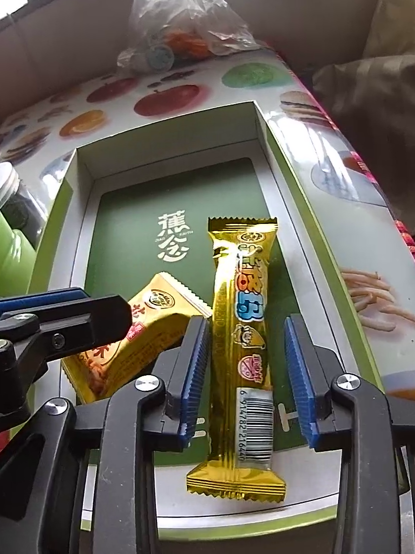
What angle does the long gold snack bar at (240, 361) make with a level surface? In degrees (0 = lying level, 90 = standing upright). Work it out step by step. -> Ends: upper (243, 218); lower (237, 502)
Axis, lower to upper (right, down, forward): (0.08, -0.85, 0.52)
Up: (-0.22, -0.54, -0.81)
Result: 1 deg
